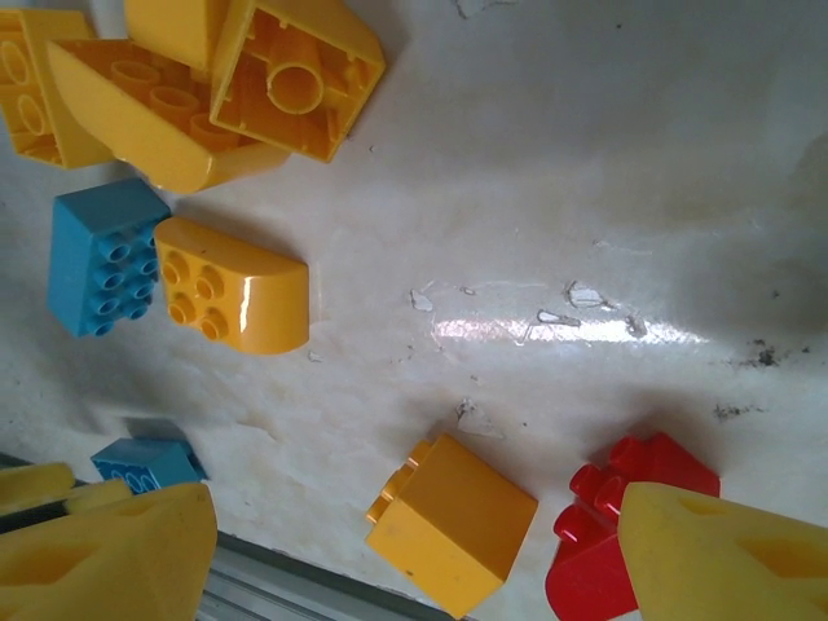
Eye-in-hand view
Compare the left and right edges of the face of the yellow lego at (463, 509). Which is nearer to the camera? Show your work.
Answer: Normal (right, down, forward): (0.34, -0.69, -0.64)
Result: the left edge
